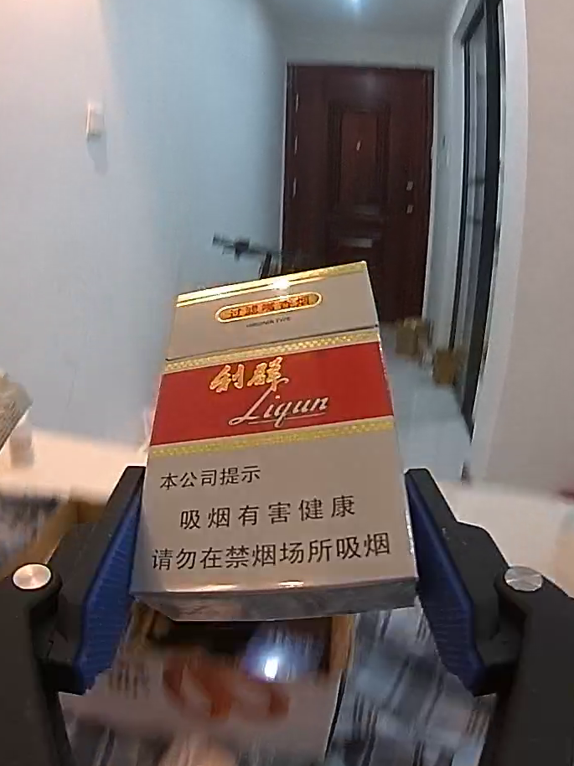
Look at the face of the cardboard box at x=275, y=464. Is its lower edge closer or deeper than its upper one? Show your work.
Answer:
Normal (right, down, forward): (-0.18, -0.60, -0.78)
Result: closer
